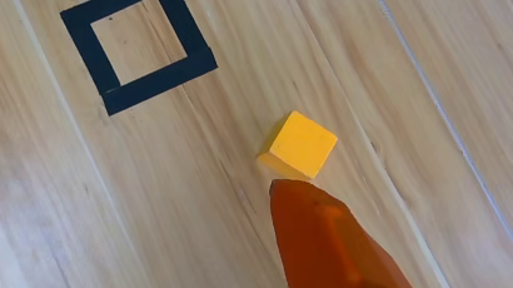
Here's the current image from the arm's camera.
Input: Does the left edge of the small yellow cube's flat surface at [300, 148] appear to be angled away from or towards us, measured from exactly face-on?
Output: Towards.
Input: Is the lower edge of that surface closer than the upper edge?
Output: Yes.
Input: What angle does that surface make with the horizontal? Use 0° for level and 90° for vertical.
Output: 1°.
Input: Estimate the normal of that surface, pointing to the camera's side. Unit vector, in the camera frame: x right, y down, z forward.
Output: (0.25, -0.16, -0.96)
